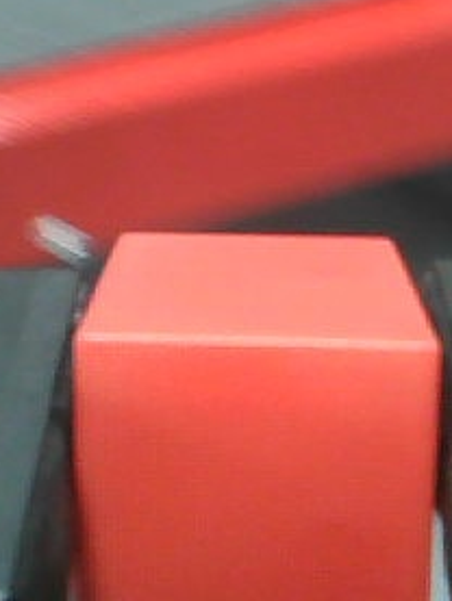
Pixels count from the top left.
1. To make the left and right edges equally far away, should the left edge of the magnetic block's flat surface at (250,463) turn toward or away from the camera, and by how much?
Turn it 3 degrees toward the camera
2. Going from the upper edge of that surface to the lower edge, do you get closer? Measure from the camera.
No
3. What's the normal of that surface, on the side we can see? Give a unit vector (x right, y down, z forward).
x=-0.06, y=0.45, z=-0.89
